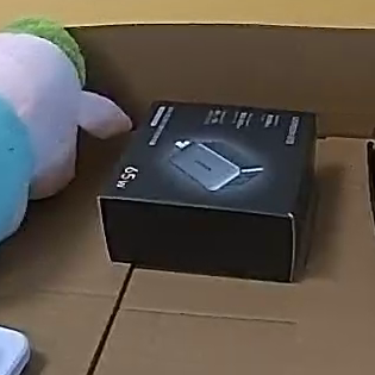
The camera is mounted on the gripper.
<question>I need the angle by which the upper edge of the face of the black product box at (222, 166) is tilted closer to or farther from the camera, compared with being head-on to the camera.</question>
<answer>55 deg farther</answer>
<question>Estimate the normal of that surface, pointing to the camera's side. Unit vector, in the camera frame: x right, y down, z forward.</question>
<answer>x=-0.07, y=-0.80, z=-0.59</answer>
